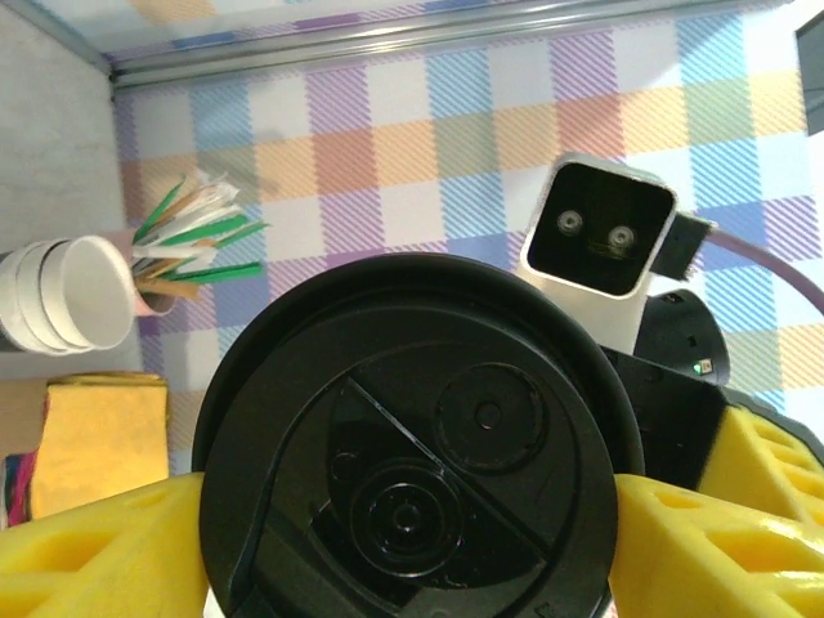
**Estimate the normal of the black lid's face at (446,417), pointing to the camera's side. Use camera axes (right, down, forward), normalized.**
[0.01, 0.02, -1.00]

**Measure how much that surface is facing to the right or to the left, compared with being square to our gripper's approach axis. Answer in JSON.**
{"direction": "none", "degrees": 0}

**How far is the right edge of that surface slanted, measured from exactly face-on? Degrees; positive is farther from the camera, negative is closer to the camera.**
4

